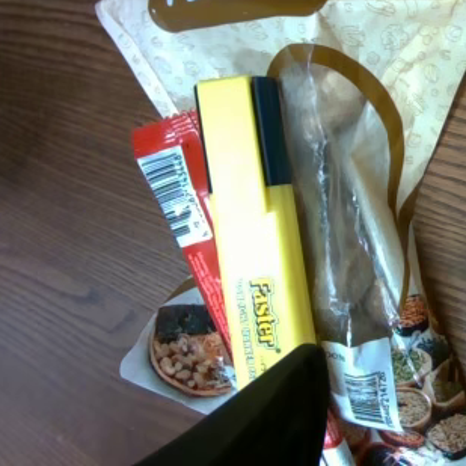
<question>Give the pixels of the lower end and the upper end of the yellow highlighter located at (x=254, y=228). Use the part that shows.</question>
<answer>(x=278, y=379) and (x=232, y=77)</answer>
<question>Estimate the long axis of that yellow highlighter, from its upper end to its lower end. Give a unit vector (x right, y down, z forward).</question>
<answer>x=0.15, y=0.98, z=0.12</answer>
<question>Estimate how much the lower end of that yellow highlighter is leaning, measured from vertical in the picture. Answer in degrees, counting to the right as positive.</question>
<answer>9</answer>
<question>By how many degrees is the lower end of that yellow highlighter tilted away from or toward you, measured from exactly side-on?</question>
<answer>Away from me by 7°.</answer>
